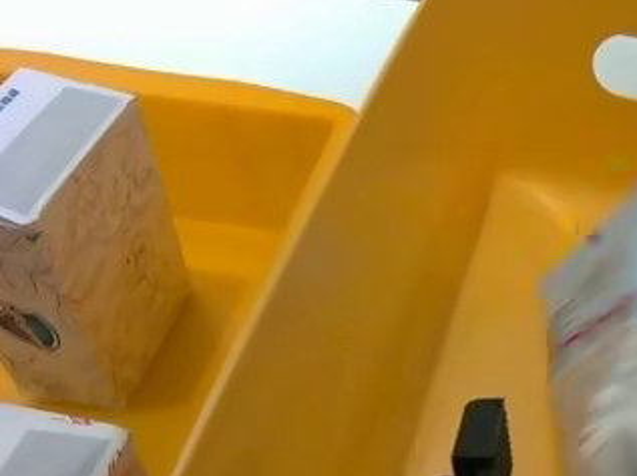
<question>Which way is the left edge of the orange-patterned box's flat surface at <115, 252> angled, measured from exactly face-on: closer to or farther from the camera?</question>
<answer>closer</answer>
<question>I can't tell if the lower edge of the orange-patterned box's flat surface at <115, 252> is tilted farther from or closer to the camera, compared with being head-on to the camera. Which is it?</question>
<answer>farther</answer>
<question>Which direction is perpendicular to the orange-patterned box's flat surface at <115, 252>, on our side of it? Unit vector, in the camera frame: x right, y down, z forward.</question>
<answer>x=0.94, y=0.23, z=-0.26</answer>
